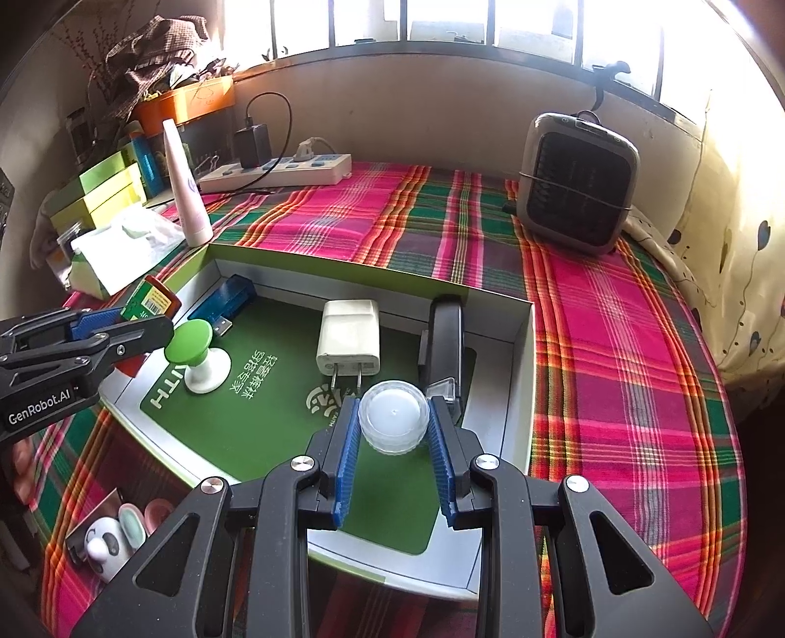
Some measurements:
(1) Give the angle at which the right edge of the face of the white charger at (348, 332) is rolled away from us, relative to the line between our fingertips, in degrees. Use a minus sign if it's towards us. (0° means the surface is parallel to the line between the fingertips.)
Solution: 1
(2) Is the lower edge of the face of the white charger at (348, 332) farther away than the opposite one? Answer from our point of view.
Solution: No
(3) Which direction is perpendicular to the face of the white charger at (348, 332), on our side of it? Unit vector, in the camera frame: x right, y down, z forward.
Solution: [0.03, -0.66, -0.75]
